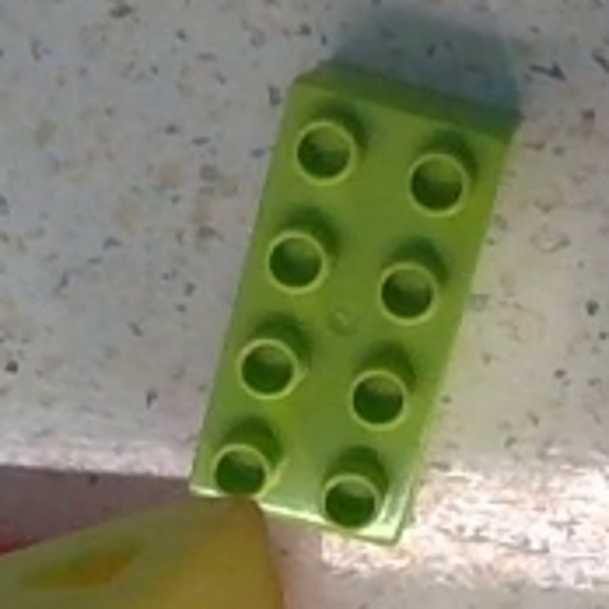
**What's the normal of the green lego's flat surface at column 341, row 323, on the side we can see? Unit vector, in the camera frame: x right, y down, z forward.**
[-0.25, 0.28, -0.93]

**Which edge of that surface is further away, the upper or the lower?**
the lower edge

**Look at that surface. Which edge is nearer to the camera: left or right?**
the right edge

